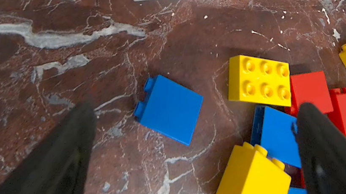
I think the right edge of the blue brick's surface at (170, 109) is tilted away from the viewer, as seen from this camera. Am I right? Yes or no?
Yes
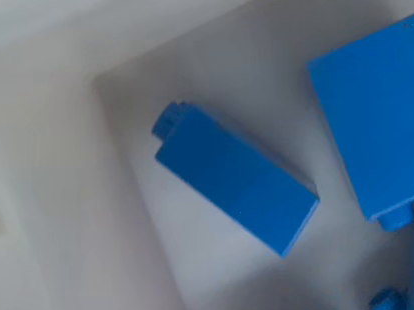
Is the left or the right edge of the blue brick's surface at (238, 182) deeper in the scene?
Left
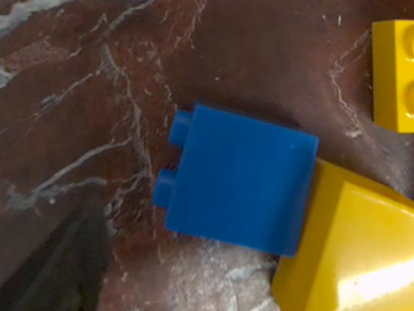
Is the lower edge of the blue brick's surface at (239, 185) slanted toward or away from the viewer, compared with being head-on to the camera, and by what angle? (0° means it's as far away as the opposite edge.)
Away by 15 degrees
